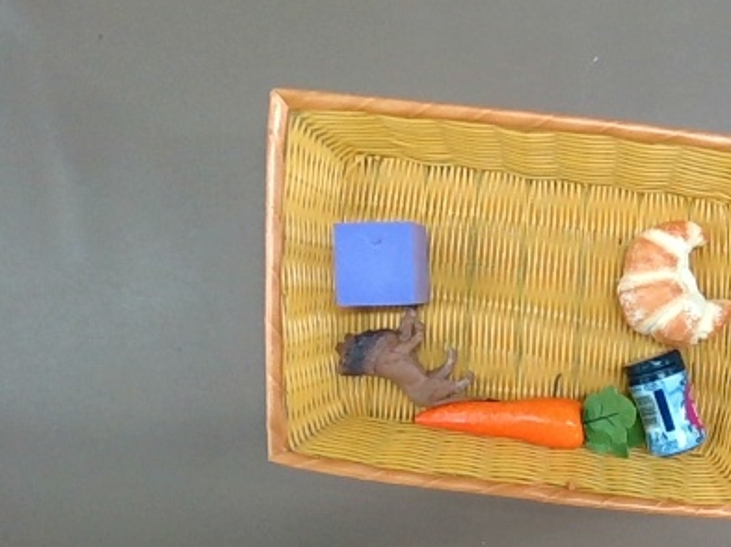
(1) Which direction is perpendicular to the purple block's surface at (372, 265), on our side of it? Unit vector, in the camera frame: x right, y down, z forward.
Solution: [-0.28, -0.01, -0.96]
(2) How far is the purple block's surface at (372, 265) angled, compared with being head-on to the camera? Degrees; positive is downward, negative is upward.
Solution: -1
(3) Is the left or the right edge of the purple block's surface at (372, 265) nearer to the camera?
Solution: Right
